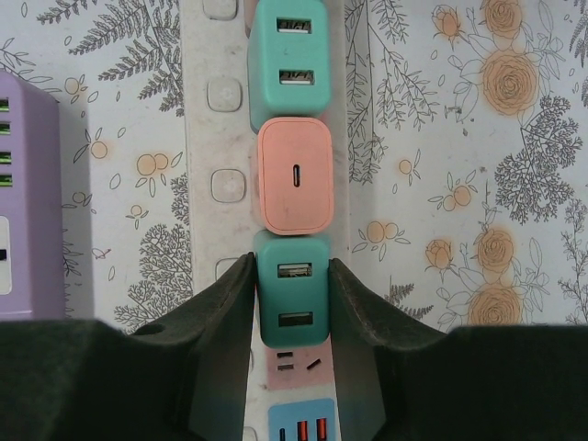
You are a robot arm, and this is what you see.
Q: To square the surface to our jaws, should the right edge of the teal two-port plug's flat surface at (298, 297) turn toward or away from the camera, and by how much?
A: Turn it toward the camera by 7°
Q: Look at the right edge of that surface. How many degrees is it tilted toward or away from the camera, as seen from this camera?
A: Away by 7°
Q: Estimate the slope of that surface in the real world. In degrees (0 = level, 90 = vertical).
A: 4°
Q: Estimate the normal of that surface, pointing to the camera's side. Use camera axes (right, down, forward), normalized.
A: [0.11, 0.05, -0.99]
